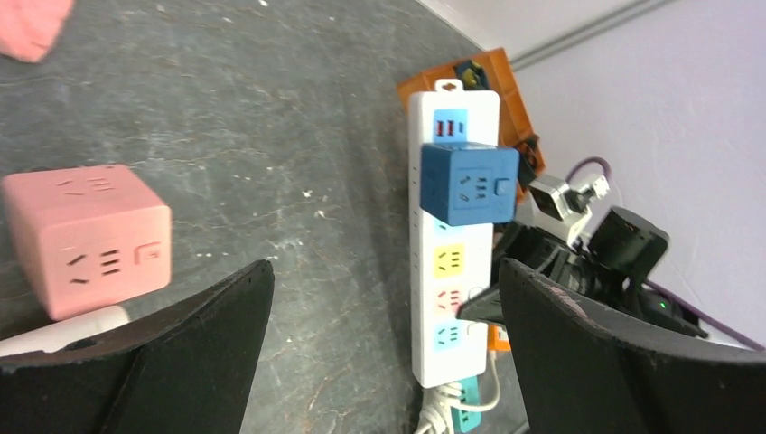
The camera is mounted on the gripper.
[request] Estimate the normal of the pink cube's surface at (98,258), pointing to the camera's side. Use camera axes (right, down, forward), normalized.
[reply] (0.75, 0.41, -0.52)
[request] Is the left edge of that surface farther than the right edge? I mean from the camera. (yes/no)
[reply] no
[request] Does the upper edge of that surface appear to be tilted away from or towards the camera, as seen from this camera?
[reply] towards
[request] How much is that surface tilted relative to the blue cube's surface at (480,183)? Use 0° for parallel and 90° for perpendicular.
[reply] 40°
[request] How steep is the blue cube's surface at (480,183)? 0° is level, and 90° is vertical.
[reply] 42°
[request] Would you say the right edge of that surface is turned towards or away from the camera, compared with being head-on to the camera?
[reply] away
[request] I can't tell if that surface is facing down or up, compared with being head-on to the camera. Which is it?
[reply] down
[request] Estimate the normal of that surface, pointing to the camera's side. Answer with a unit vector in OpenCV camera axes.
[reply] (0.23, 0.25, -0.94)
